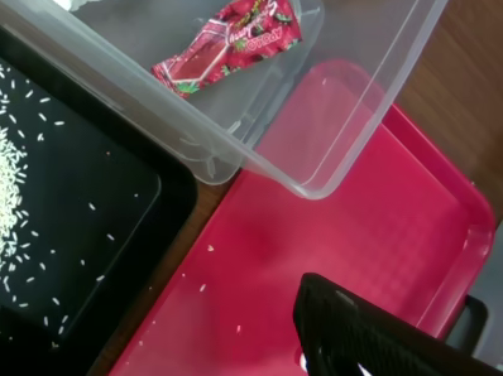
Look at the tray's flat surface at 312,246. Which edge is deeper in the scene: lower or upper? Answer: Lower
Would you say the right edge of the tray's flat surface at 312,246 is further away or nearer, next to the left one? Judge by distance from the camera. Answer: Further away
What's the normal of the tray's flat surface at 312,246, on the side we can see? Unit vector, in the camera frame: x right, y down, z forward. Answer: x=0.58, y=0.16, z=-0.80
